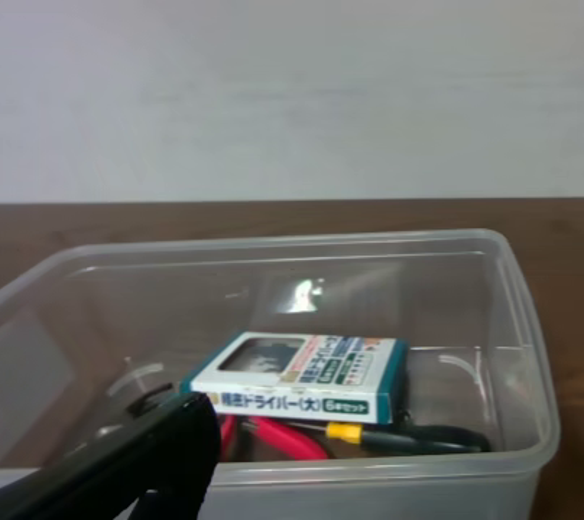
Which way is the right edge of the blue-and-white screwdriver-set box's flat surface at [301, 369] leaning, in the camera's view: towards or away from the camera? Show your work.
Normal (right, down, forward): x=-0.09, y=-0.95, z=-0.31
Result: Towards the camera.
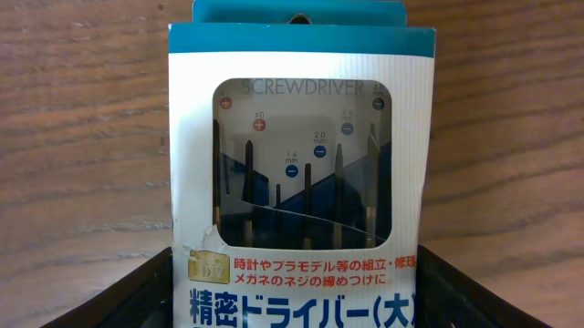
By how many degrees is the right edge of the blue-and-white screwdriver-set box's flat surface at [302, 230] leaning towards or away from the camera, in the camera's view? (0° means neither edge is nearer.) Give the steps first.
Normal (right, down, forward): x=0.02, y=-0.09, z=-1.00
Result: Away from the camera by 3 degrees.
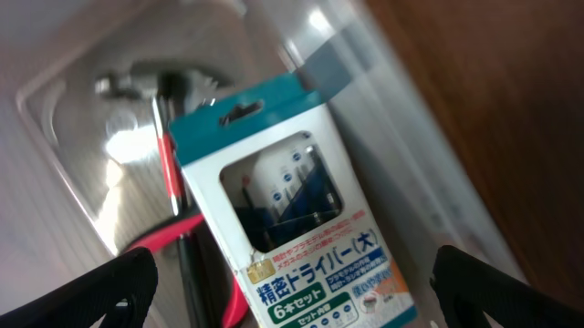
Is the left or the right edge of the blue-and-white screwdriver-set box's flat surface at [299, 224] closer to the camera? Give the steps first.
Normal (right, down, forward): x=0.16, y=-0.02, z=-0.99
Result: The left edge.
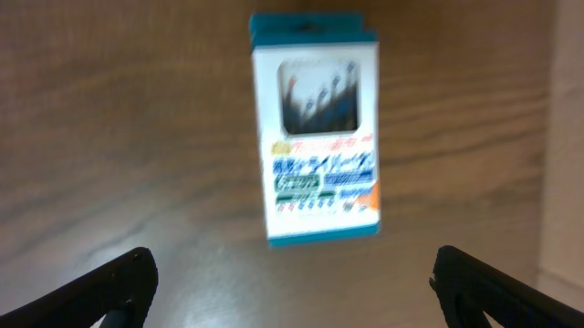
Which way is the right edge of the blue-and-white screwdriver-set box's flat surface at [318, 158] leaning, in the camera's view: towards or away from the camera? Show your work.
Normal (right, down, forward): x=0.14, y=0.15, z=-0.98
Result: Away from the camera.
